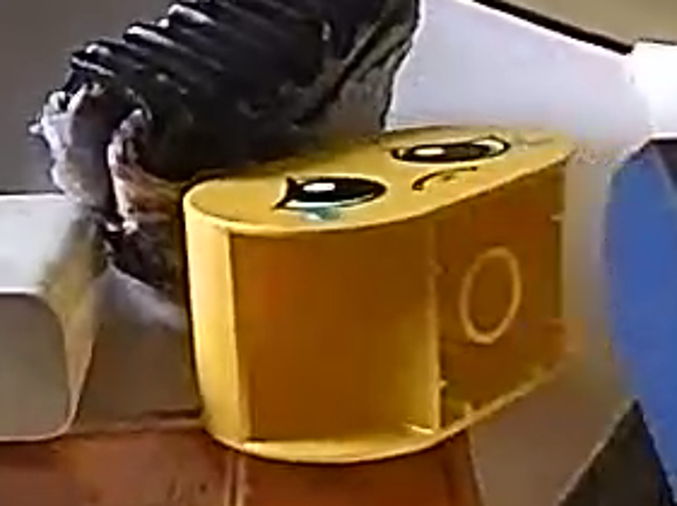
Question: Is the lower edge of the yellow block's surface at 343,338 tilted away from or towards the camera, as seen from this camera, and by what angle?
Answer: away from the camera by 22 degrees

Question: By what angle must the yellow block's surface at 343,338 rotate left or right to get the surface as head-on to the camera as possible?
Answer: turn it left by 2 degrees

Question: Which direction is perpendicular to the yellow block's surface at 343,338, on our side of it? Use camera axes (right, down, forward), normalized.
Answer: x=0.03, y=0.33, z=-0.94

